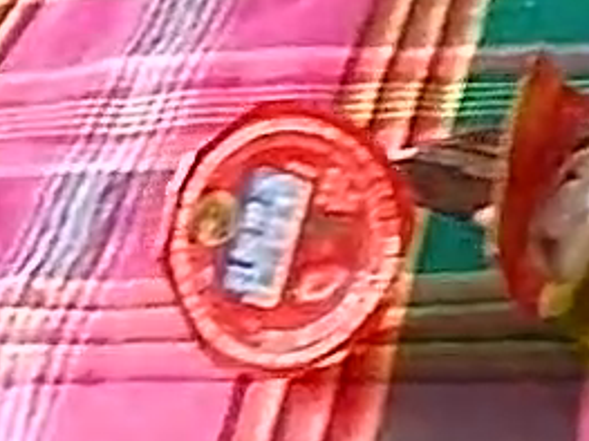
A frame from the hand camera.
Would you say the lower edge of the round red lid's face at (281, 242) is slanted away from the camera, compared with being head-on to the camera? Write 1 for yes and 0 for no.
1
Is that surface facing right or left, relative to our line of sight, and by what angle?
right by 10°
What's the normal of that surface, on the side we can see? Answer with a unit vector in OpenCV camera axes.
(0.17, 0.23, -0.96)
